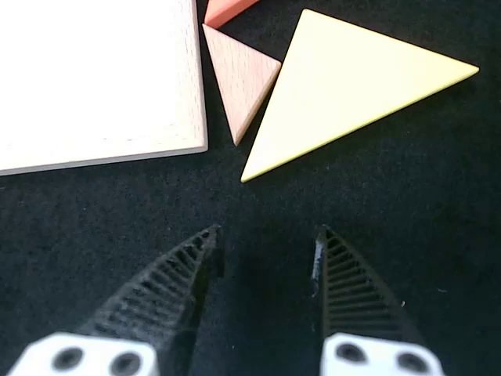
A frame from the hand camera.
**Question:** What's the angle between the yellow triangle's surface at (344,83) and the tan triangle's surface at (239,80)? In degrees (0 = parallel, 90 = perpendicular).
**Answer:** 3°

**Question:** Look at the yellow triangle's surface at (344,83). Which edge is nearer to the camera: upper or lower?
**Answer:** lower

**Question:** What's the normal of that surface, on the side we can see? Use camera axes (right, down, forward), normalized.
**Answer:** (-0.05, -0.12, -0.99)

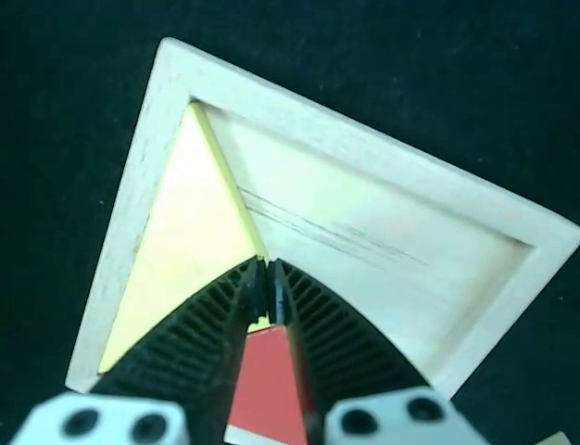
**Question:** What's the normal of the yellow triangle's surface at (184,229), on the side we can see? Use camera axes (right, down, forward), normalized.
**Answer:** (0.00, 0.47, -0.88)

